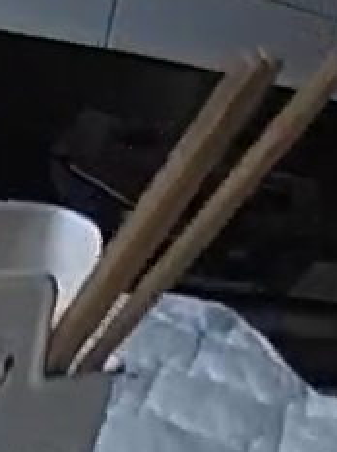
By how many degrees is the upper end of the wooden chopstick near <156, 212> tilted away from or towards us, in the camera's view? Towards by 31°
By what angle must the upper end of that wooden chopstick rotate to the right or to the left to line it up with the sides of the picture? Turn it left by 35°
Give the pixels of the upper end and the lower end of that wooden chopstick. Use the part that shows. <267, 55> and <44, 369>
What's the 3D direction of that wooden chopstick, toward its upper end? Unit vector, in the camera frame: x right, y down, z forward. x=0.51, y=-0.70, z=-0.51
